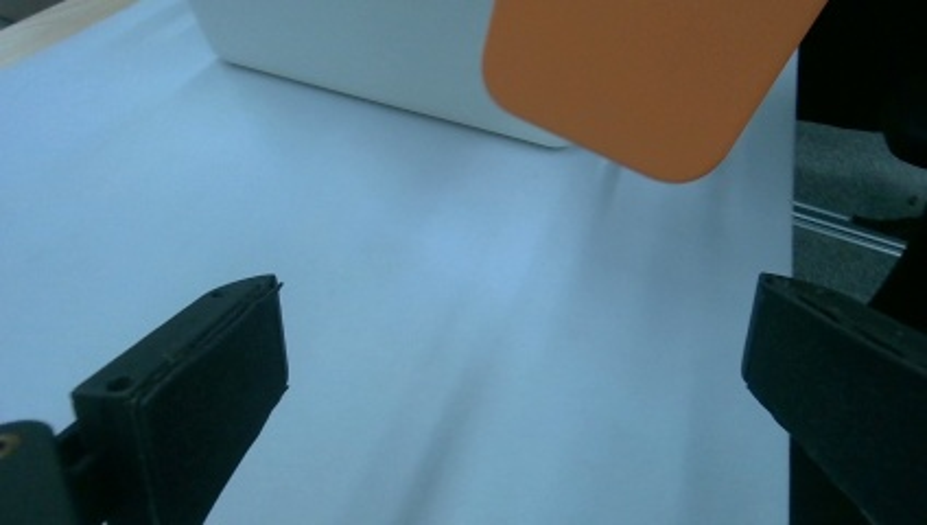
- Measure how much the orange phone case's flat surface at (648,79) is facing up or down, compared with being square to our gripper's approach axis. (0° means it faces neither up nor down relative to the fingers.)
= Down by 16°.
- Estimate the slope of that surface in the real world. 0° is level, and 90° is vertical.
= 73°.
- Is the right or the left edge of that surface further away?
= The left edge.
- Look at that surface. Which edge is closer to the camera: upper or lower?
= The upper edge.
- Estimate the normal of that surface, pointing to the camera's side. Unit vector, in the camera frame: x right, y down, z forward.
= [-0.46, 0.49, -0.74]
